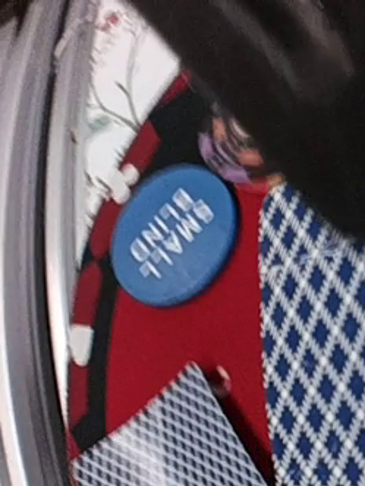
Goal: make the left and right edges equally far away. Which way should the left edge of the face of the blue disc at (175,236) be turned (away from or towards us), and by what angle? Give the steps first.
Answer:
Normal (right, down, forward): [-0.46, -0.34, -0.82]
Result: Turn it towards us by 30 degrees.
